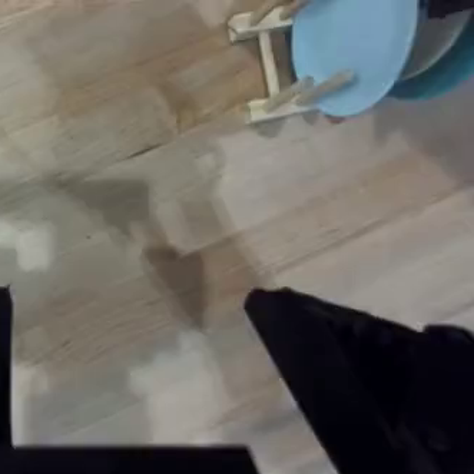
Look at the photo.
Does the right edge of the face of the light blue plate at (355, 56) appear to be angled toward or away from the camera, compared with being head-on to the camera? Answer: Toward.
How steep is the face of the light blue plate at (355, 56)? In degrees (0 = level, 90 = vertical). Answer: 80 deg.
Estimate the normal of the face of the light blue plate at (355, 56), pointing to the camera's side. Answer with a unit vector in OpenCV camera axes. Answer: (-0.82, 0.12, -0.55)
